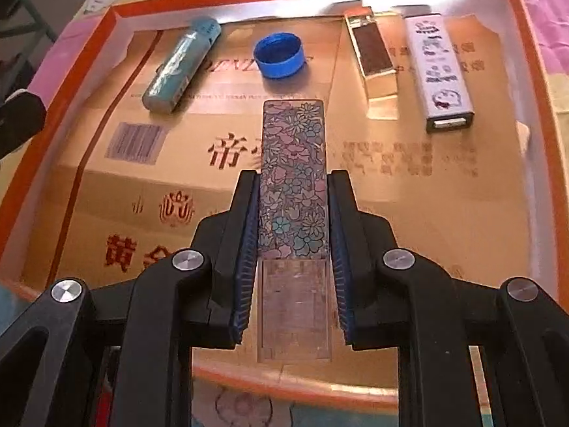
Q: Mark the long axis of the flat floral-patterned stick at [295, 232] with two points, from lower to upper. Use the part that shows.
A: [297, 362] and [293, 99]
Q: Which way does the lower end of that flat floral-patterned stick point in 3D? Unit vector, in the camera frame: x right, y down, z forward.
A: (0.00, 0.96, -0.26)
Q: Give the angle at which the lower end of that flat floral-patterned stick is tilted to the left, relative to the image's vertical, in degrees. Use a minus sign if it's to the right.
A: -1
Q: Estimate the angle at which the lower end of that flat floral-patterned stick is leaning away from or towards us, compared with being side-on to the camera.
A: 14° towards us
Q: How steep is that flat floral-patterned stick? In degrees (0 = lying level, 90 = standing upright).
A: 7°
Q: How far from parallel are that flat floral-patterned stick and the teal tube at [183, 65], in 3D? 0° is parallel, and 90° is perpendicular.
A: 19°
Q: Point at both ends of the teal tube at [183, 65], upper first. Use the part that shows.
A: [214, 19] and [152, 113]
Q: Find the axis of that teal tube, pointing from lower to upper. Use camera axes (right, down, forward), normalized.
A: (0.30, -0.87, 0.38)
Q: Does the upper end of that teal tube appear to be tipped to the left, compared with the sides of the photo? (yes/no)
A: No
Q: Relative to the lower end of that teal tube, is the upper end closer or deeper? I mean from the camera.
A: Deeper
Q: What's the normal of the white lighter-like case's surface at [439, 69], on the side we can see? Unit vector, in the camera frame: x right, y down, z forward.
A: (-0.22, -0.39, -0.89)
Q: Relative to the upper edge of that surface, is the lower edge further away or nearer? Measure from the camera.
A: Nearer
